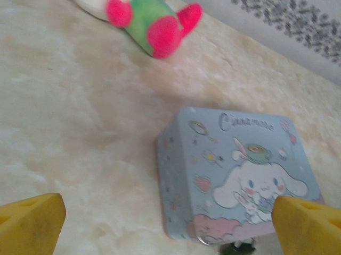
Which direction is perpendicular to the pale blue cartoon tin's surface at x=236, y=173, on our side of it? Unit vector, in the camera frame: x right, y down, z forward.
x=0.39, y=-0.40, z=-0.83
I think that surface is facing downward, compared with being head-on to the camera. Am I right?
No
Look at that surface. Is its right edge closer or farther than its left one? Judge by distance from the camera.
Farther
